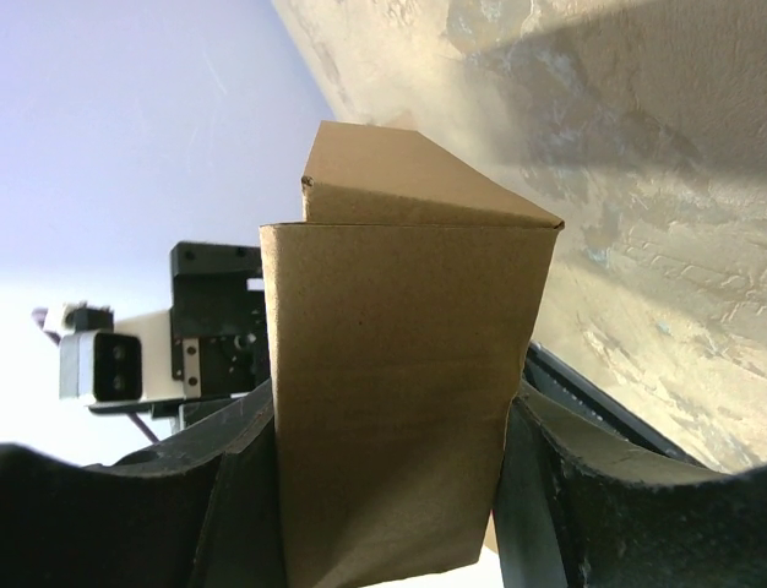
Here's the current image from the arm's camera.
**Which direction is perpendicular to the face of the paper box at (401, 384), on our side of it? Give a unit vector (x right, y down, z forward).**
x=0.14, y=0.39, z=-0.91

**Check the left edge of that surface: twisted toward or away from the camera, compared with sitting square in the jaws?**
Toward the camera.

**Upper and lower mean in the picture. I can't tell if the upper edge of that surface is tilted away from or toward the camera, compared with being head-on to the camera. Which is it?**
Toward the camera.

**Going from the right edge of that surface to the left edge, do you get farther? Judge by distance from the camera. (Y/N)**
N

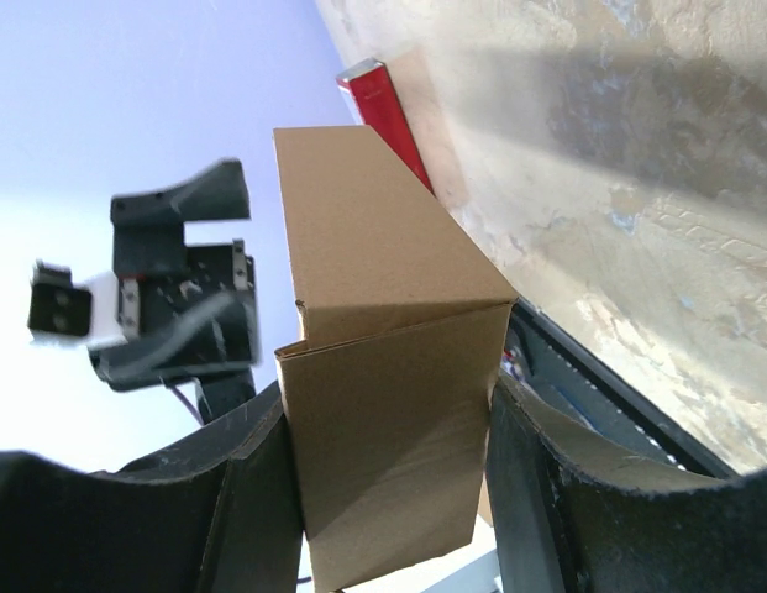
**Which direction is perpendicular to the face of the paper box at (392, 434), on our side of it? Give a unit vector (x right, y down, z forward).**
x=0.23, y=0.49, z=-0.84

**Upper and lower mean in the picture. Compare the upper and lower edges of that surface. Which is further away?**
The lower edge.

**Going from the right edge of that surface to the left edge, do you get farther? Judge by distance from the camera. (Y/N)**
N

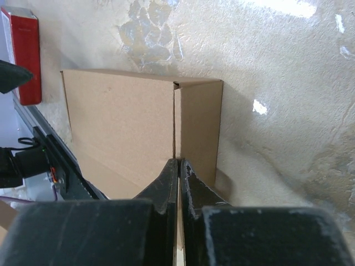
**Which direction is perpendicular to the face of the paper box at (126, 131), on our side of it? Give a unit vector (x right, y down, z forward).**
x=-0.69, y=0.25, z=-0.68

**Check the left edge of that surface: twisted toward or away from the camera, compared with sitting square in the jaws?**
Away from the camera.

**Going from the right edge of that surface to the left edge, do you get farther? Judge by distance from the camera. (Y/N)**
Y

